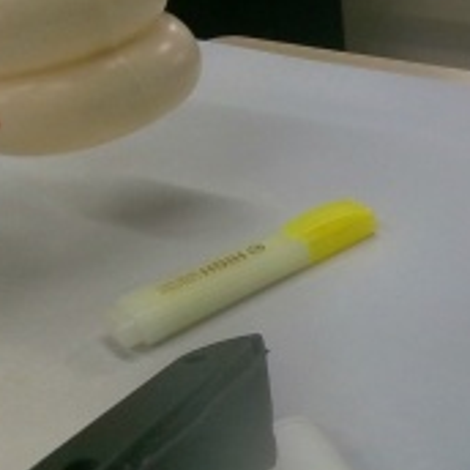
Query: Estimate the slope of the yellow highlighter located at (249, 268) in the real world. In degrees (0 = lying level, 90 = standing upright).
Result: 0 degrees
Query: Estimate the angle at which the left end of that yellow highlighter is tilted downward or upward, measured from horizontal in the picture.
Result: 27 degrees down
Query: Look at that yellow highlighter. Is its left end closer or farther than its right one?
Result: closer
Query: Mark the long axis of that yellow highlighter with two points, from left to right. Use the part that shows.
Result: (112, 337) and (369, 208)
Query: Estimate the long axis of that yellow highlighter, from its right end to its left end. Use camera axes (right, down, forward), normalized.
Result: (-0.82, 0.42, -0.38)
